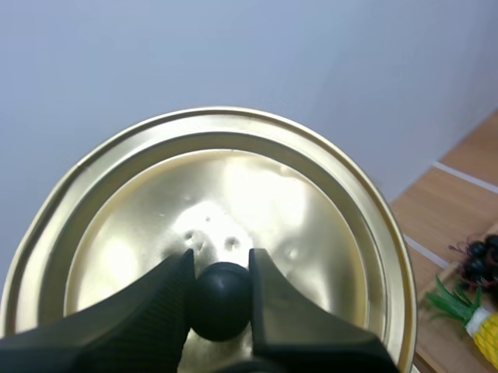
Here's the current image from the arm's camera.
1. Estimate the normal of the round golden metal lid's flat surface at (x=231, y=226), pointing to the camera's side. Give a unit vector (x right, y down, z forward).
x=0.02, y=-0.22, z=-0.97
